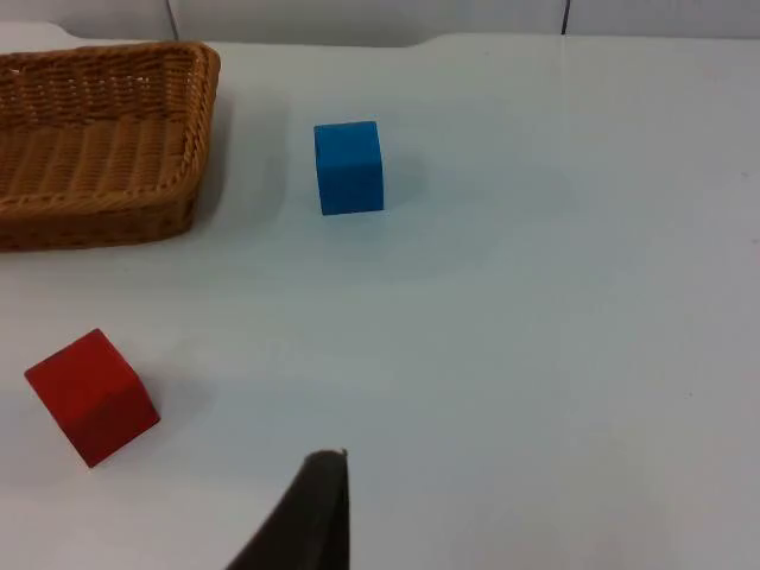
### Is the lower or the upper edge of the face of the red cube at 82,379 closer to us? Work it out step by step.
Normal (right, down, forward): [-0.02, -0.65, -0.76]
Result: lower

